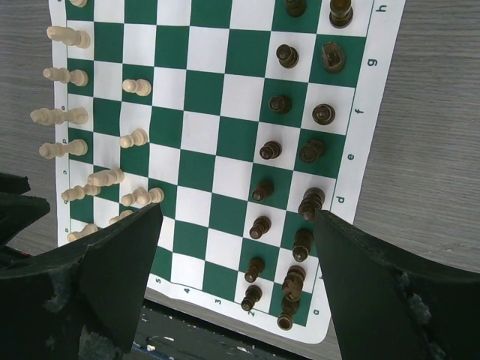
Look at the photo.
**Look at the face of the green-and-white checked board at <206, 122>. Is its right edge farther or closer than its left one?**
closer

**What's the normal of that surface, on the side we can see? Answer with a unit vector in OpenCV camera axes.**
[-0.33, 0.19, -0.92]

